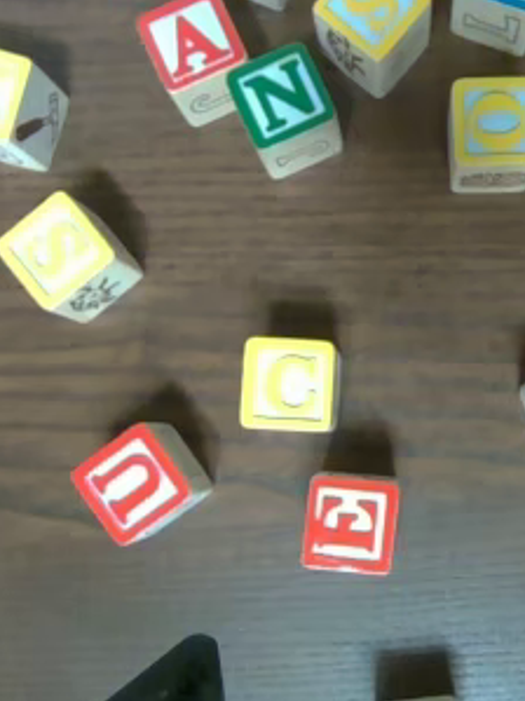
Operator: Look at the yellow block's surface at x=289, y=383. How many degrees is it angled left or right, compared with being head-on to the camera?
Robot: left by 9°
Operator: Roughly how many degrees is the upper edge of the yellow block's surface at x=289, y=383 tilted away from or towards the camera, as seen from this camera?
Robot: away by 2°
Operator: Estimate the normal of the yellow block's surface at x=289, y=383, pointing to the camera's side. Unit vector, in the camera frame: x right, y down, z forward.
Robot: (-0.20, -0.07, -0.98)
